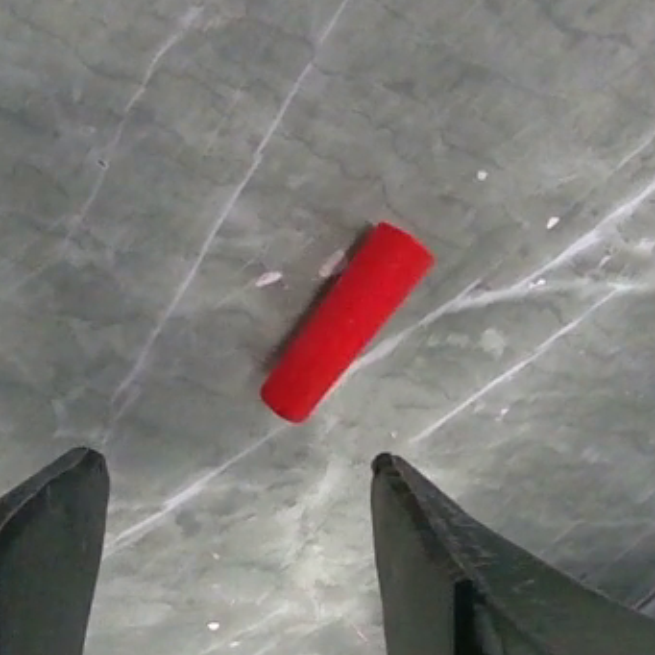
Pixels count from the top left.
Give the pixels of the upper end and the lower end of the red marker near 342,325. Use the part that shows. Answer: 411,236 and 275,412
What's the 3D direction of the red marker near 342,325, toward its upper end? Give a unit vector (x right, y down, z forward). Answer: (0.59, -0.77, -0.25)
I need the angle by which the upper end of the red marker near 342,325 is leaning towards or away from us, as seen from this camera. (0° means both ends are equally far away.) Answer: 14 degrees towards
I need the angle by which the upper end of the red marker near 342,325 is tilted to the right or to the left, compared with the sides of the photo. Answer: 38 degrees right
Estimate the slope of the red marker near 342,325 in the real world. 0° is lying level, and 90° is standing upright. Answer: 1 degree
